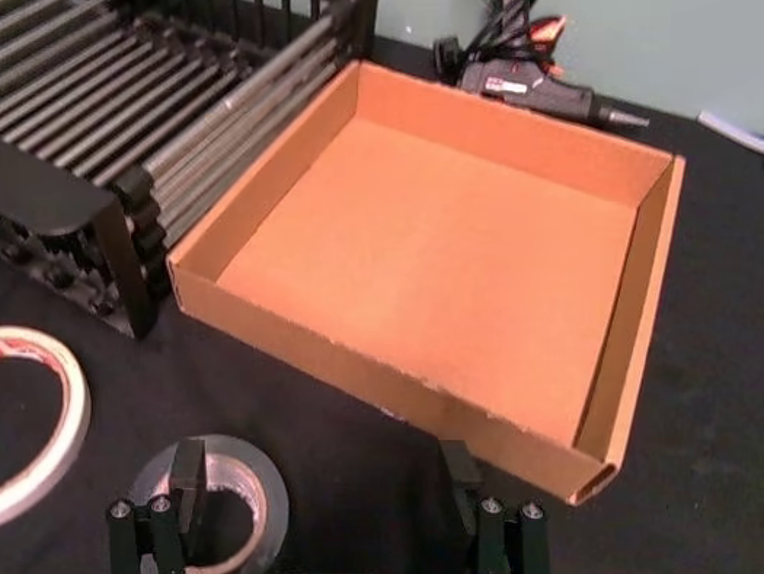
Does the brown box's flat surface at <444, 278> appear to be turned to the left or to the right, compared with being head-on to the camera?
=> Right.
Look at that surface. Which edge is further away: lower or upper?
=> Upper.
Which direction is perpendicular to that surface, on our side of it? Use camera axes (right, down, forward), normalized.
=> (0.10, -0.63, -0.77)
